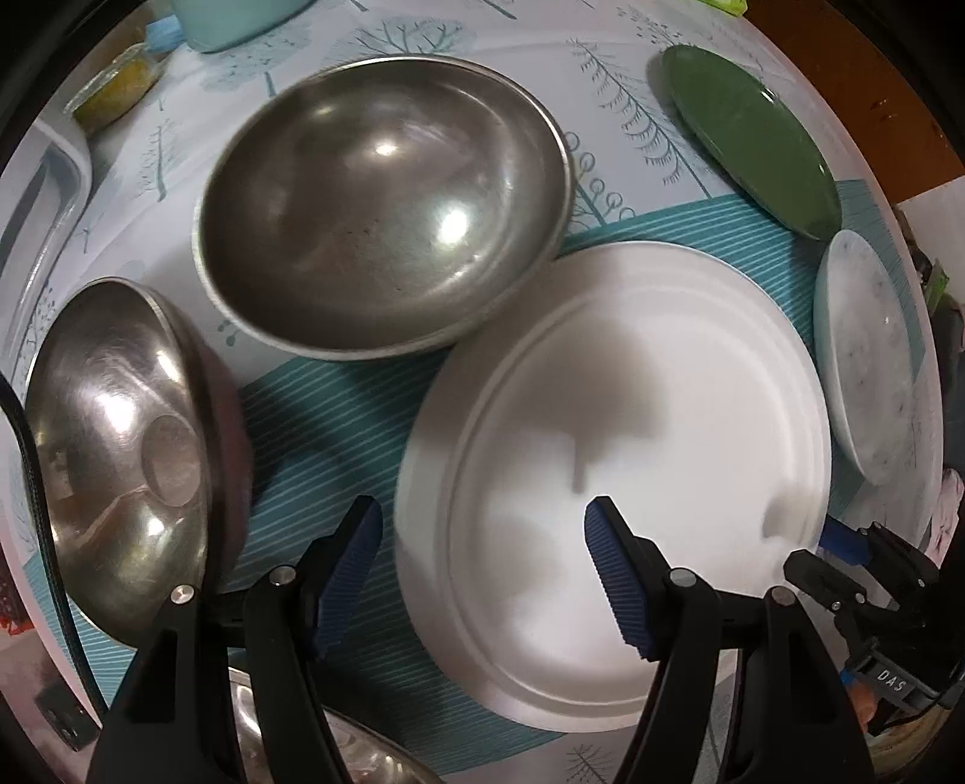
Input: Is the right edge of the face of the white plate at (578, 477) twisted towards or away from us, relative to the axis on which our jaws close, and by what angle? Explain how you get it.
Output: Normal (right, down, forward): [0.08, -0.08, -0.99]
Line between the fingertips: [1.00, 0.01, 0.02]
Result: 3° away.
